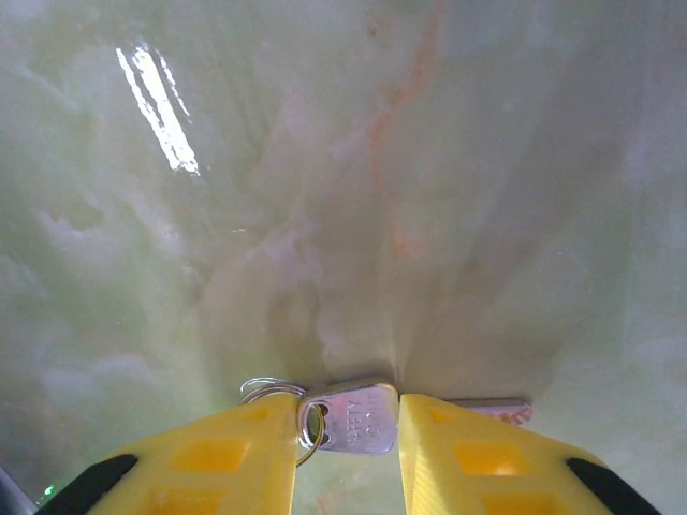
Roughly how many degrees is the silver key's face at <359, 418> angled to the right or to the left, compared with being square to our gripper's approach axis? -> Right by 2 deg.
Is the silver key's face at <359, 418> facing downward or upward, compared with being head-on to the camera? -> Down.
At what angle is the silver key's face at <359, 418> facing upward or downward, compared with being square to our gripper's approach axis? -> Up by 6 deg.
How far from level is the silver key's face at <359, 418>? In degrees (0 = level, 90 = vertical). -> 3 deg.
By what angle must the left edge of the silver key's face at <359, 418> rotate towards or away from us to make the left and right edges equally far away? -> Turn it away from us by 4 deg.
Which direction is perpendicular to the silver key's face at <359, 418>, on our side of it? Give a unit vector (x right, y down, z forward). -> [0.02, 0.39, -0.92]
